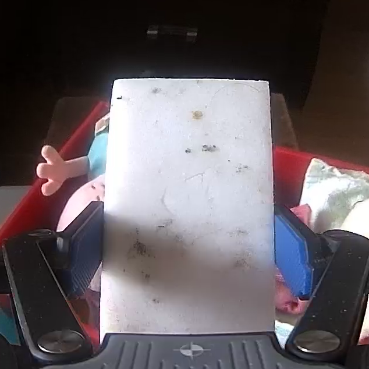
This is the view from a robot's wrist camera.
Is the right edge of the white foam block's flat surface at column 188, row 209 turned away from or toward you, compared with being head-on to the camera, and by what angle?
toward by 3°
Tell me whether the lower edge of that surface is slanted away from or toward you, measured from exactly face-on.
toward
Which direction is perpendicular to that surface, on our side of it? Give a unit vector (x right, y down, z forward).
x=-0.06, y=-0.24, z=-0.97
